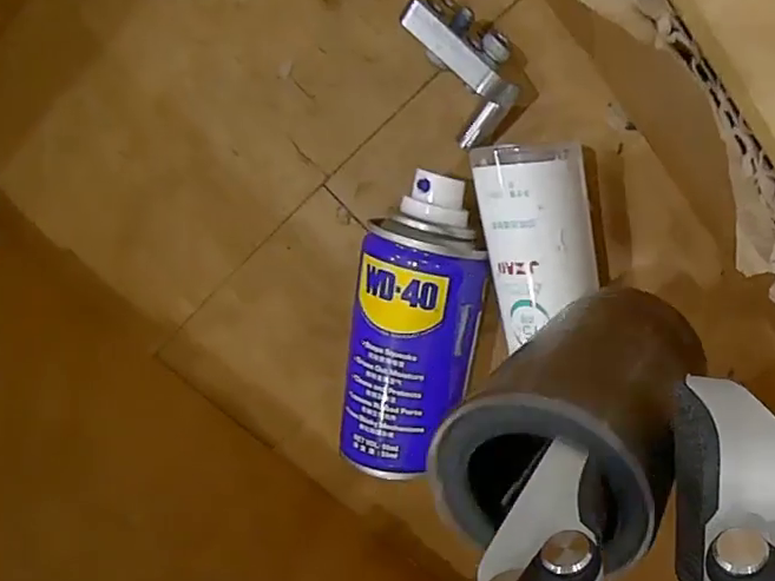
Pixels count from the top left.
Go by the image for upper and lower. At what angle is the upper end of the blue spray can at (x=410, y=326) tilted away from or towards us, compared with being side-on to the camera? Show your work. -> Ends: upper (x=440, y=174); lower (x=383, y=477)
Axis, lower to upper (right, down, forward): (0.18, -0.96, -0.23)
Result: towards by 17 degrees
